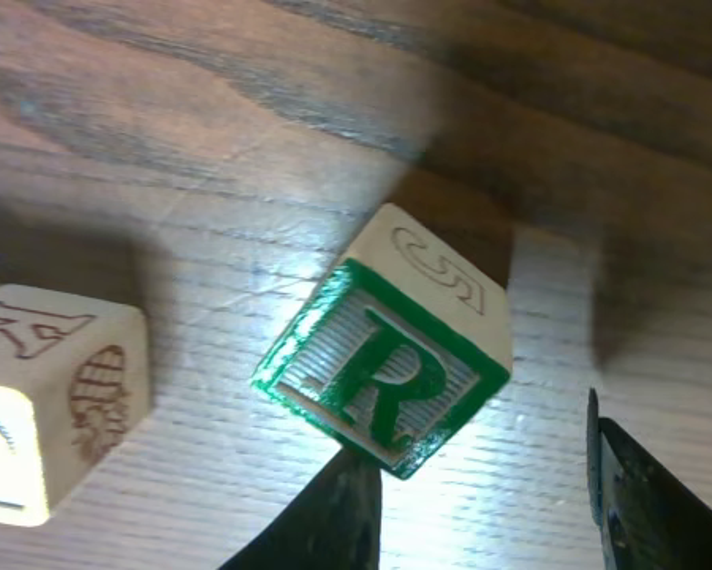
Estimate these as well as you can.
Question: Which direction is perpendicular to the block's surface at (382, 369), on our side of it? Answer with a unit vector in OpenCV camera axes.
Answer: [-0.16, 0.30, -0.94]

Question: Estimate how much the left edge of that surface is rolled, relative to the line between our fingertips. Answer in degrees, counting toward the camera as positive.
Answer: 3

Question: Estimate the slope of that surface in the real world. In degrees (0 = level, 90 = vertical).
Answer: 6 degrees

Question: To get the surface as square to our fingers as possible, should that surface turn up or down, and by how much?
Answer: turn it down by 7 degrees

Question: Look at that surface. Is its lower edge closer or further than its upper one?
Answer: further

